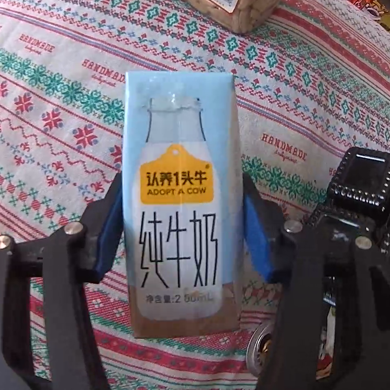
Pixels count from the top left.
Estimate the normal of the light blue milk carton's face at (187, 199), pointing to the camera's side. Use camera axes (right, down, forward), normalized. (0.11, 0.01, -0.99)
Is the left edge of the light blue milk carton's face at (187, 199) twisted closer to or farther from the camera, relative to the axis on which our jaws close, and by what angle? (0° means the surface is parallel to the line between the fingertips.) closer to the camera by 3°
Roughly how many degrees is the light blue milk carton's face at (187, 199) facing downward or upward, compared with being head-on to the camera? downward by 2°
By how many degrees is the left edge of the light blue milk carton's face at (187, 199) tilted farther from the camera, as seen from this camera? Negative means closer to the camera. -5
